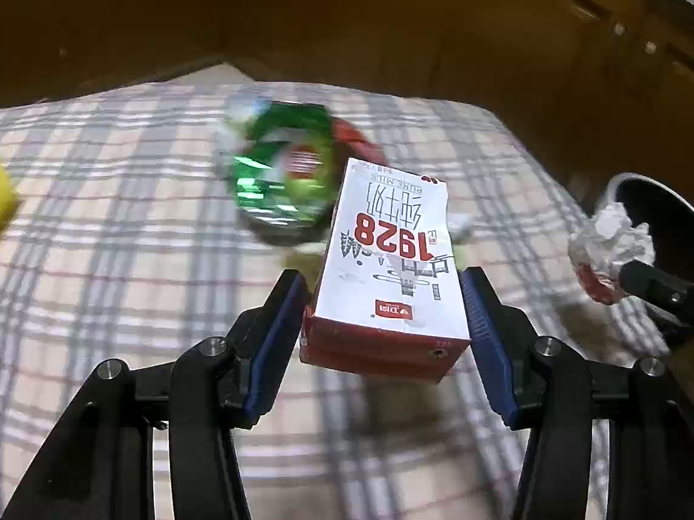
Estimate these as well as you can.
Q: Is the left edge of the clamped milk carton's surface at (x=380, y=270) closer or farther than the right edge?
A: Closer
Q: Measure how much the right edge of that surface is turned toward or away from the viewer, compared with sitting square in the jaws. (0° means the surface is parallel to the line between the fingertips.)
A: 15 degrees away from the viewer
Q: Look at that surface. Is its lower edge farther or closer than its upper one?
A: Closer
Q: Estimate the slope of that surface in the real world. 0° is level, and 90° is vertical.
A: 6 degrees
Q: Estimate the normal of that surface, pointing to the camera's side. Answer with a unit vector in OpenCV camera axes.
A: [0.21, -0.63, -0.75]
